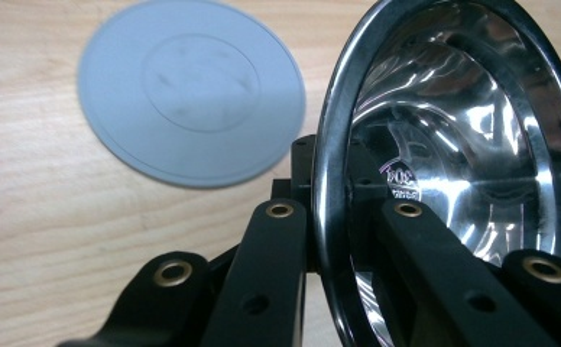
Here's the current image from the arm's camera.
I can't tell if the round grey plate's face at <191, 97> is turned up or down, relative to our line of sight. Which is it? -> Up
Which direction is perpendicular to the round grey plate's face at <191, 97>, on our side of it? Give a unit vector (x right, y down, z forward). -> [0.25, -0.30, -0.92]
